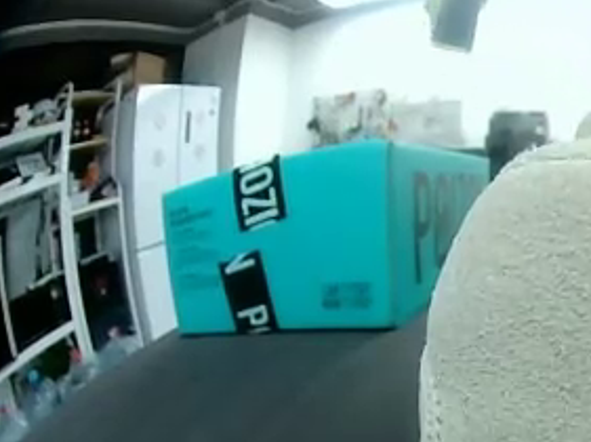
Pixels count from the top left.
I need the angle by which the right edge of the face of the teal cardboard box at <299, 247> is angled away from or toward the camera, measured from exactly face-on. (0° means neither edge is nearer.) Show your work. Normal (right, down, forward): (-0.56, 0.12, -0.82)
Result: Toward by 33°
